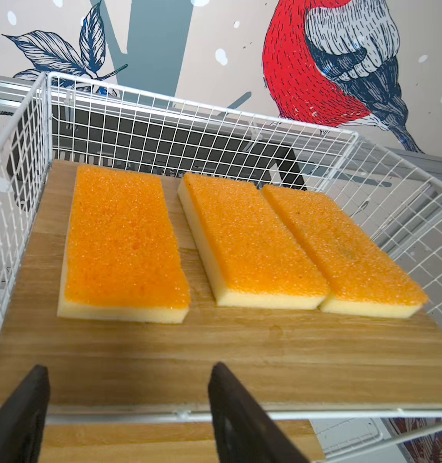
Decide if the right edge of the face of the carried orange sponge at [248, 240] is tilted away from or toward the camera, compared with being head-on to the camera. away from the camera
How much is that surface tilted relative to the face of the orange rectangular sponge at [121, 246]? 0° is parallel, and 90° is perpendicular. 0 deg
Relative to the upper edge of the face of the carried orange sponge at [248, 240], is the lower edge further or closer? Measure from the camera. closer
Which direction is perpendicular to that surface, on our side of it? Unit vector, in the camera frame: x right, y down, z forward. x=0.39, y=-0.73, z=-0.56
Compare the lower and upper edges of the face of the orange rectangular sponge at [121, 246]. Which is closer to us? the lower edge
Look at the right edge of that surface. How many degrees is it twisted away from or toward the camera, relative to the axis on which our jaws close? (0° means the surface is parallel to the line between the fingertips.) away from the camera by 10 deg
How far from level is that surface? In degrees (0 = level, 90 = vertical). 1 deg
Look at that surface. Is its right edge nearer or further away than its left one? further away
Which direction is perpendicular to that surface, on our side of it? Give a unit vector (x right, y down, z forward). x=0.39, y=-0.73, z=-0.57
